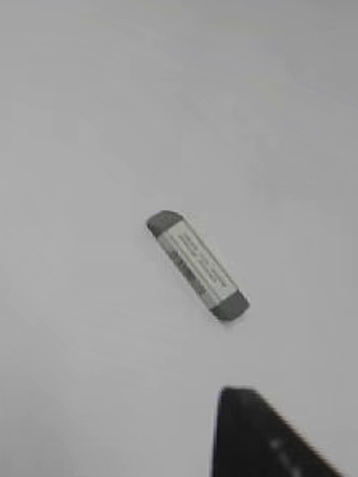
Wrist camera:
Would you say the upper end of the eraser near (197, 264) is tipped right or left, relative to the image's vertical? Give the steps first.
Ends: upper (158, 213); lower (238, 317)
Result: Left
